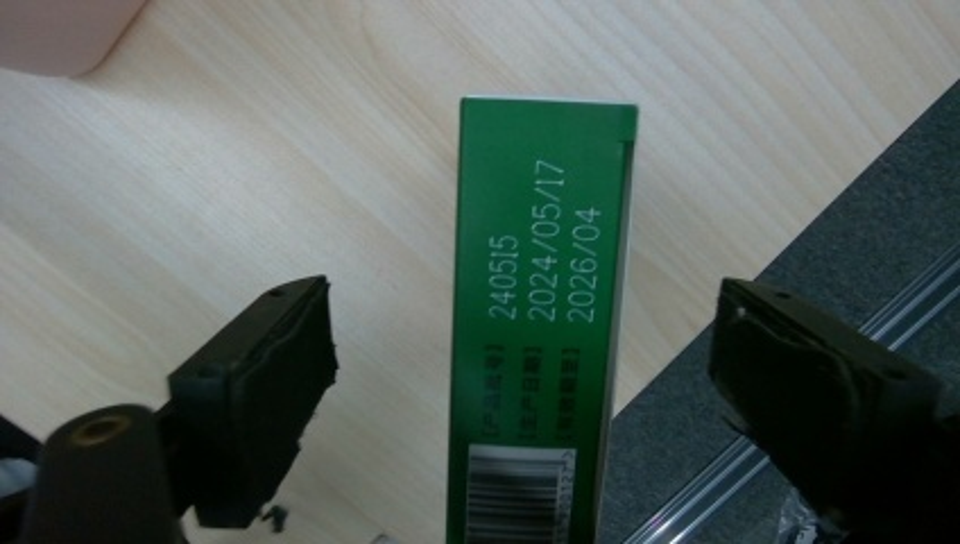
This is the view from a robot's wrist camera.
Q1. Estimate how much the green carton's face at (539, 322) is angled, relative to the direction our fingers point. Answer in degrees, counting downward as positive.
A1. -7

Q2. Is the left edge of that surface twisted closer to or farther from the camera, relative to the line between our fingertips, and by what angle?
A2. farther by 1°

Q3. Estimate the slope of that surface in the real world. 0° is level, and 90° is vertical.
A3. 3°

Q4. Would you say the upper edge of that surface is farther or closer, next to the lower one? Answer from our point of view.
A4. closer

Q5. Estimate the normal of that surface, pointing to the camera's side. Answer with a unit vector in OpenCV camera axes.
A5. [-0.02, 0.19, -0.98]

